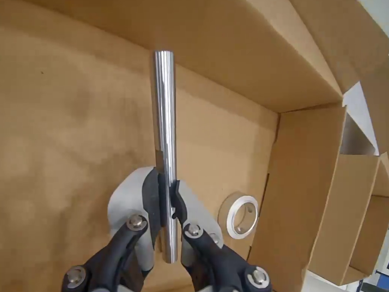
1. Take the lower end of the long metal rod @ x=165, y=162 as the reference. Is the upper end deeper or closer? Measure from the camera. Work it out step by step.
Ends: upper x=161, y=50; lower x=169, y=263
Axis, lower to upper (right, down, forward): [0.00, -0.99, -0.17]
Result: closer
